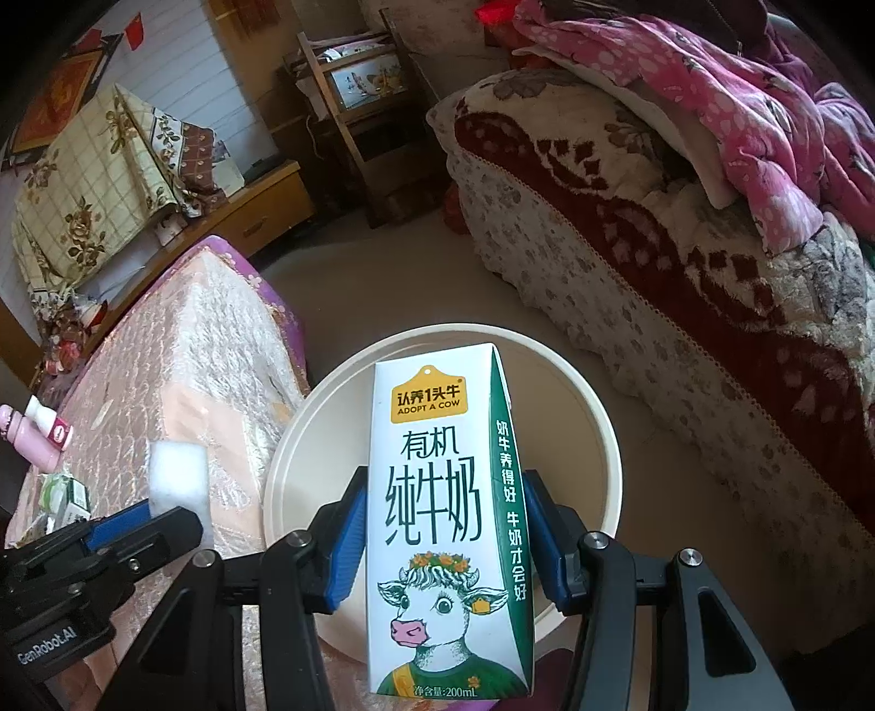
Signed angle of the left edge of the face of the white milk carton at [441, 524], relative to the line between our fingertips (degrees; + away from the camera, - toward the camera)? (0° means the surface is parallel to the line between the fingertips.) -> 12
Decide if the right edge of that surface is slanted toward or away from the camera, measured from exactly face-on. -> Toward.
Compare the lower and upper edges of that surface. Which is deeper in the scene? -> Upper.
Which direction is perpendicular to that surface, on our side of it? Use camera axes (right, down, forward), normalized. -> (-0.21, -0.60, -0.77)
